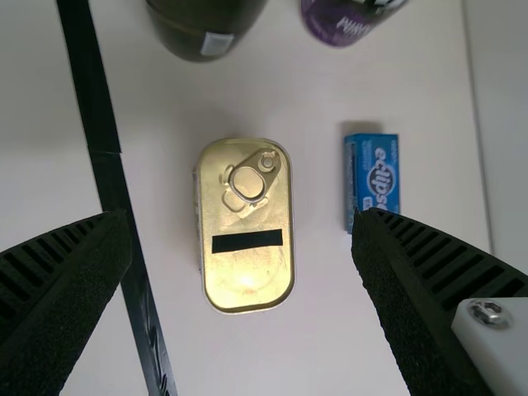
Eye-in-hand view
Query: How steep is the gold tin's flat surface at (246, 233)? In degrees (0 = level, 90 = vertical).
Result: 2°
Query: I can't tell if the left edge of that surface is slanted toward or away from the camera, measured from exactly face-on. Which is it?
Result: toward
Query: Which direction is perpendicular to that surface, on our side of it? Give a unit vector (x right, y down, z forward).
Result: x=0.24, y=0.04, z=-0.97
